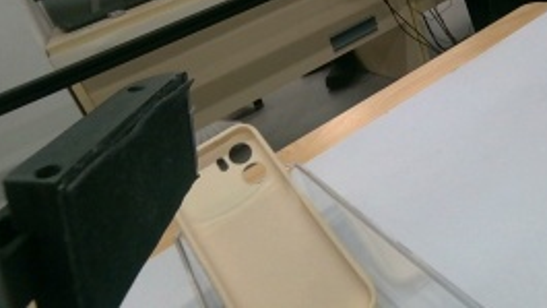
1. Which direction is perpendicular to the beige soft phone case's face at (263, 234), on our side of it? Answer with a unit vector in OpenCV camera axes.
[-0.14, -0.48, -0.87]
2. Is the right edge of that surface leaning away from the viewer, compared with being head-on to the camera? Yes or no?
no
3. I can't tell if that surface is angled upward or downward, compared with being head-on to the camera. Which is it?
up
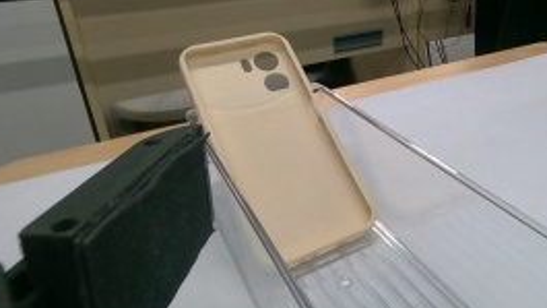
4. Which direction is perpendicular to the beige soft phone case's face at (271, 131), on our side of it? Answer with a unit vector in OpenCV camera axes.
[0.06, -0.49, -0.87]
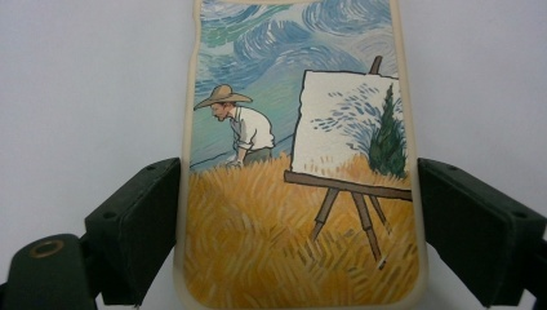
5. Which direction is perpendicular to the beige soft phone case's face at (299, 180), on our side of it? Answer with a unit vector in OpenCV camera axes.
[-0.04, -0.17, -0.99]
